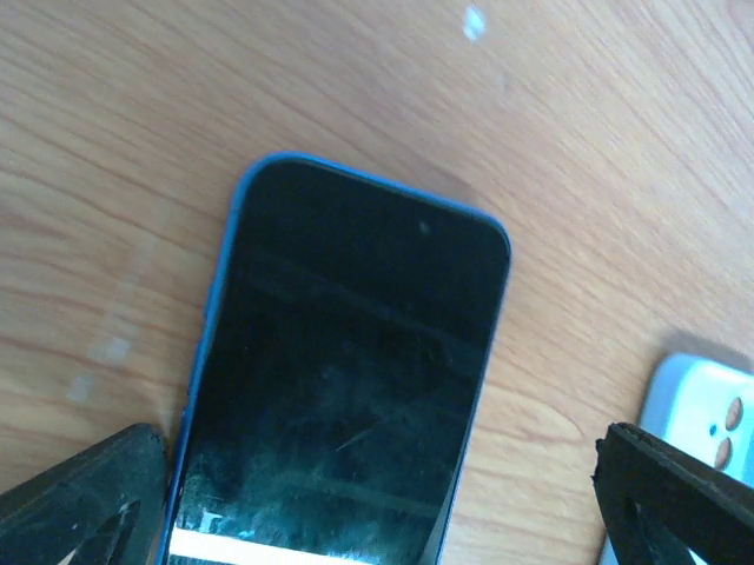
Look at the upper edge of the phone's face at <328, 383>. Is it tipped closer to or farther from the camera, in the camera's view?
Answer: Closer to the camera
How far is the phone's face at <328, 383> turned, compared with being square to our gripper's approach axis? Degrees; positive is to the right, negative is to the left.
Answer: 25
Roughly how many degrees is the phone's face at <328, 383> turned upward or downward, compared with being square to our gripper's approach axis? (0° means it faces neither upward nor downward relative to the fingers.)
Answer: Upward by 18 deg
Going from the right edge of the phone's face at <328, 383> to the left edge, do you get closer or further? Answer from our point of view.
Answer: Closer
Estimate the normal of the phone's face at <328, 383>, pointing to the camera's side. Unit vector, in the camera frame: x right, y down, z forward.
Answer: (0.40, 0.09, -0.91)
